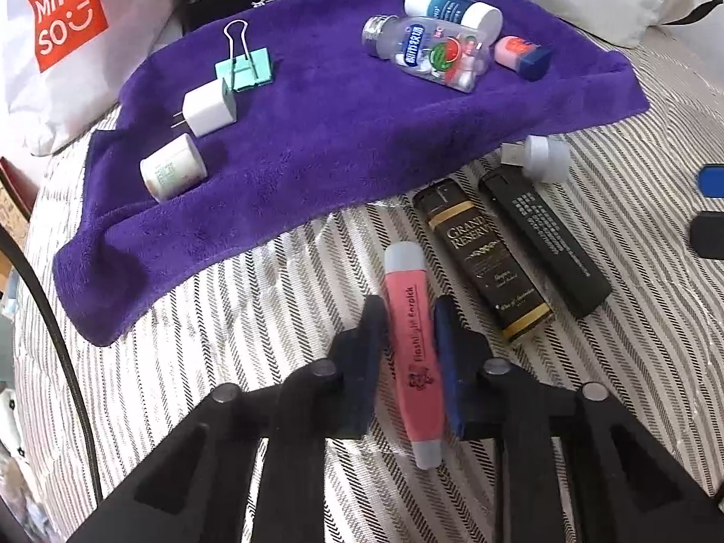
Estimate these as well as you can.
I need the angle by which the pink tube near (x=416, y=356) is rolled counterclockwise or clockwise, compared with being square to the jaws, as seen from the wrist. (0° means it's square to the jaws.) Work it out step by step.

Ends: upper (x=403, y=241); lower (x=429, y=469)
Axis, lower to upper (right, down, forward): (-0.05, -0.94, 0.34)
Fingers: (0.12, -0.41, 0.91)
Result: 8 deg CCW

